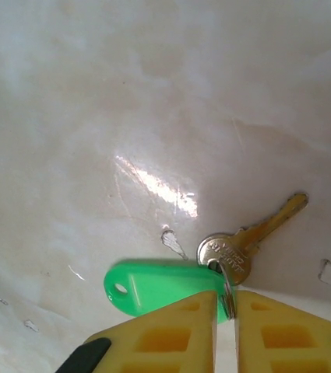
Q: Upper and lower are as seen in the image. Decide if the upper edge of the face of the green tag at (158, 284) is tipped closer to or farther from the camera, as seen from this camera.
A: closer
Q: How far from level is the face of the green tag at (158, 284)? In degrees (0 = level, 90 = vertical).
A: 4 deg
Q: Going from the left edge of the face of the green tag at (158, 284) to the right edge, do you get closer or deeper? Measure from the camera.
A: closer
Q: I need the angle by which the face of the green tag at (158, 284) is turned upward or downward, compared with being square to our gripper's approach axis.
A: 3 deg up
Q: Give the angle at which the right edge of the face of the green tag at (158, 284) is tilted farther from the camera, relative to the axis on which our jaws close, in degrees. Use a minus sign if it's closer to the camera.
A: -12
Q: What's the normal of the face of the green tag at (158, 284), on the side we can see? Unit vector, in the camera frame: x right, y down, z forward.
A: x=-0.37, y=0.37, z=-0.85
